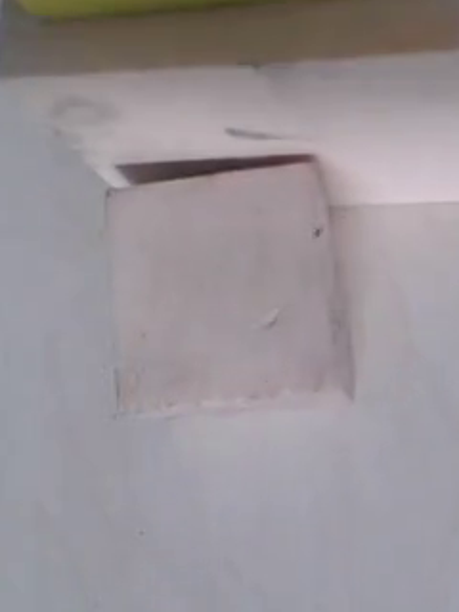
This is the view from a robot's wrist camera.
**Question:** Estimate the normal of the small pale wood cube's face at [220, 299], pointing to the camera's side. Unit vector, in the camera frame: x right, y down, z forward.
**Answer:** [-0.18, -0.15, -0.97]

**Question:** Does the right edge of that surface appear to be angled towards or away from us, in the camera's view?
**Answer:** Towards.

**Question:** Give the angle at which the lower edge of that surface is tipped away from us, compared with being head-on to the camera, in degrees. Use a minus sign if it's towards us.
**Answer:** -9

